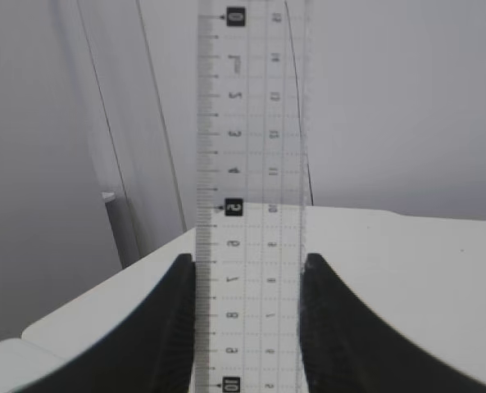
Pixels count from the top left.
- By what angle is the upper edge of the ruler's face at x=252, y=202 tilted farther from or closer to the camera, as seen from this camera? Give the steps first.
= Normal (right, down, forward): (0.02, 0.07, -1.00)
Result: closer by 5°
